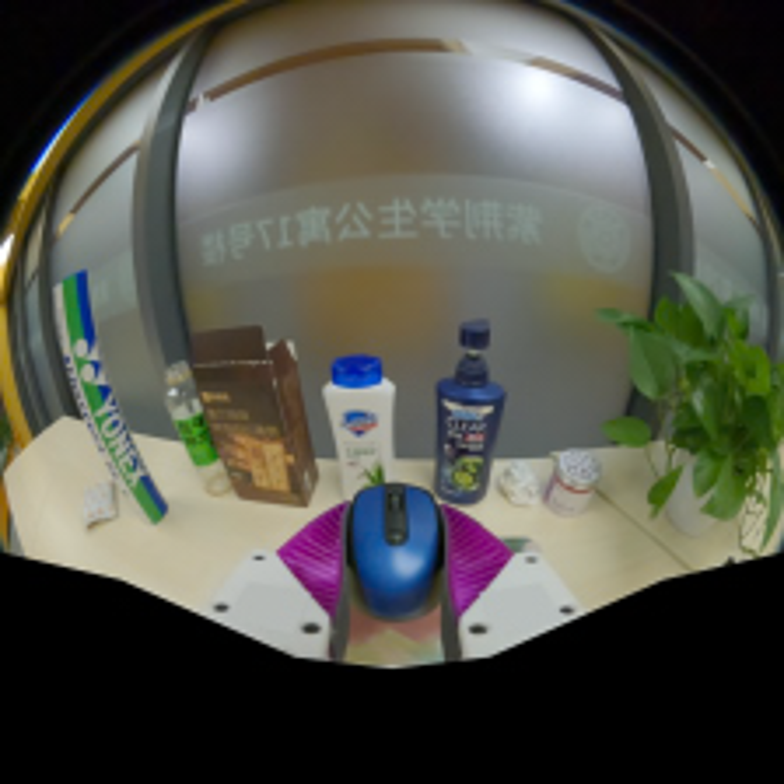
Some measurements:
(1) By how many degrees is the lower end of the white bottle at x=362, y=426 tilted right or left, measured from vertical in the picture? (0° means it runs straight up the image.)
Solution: 4 degrees right
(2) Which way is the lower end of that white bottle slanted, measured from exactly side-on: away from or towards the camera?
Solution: Away from the camera
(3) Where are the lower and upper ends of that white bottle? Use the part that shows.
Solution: x=367, y=497 and x=357, y=355
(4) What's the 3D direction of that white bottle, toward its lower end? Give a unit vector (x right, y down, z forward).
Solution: [0.01, 0.90, 0.43]
